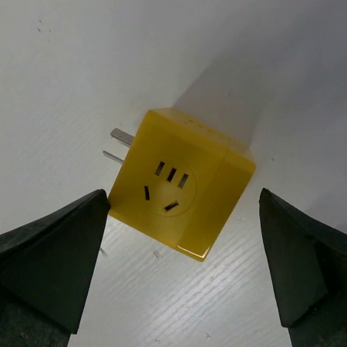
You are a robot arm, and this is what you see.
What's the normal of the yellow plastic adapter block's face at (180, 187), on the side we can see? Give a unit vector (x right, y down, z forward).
(-0.15, 0.24, -0.96)
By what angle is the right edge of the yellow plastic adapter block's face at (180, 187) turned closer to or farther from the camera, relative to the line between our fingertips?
5 degrees closer
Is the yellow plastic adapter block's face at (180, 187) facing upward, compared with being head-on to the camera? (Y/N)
N
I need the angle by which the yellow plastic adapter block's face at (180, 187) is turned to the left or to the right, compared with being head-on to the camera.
8 degrees left
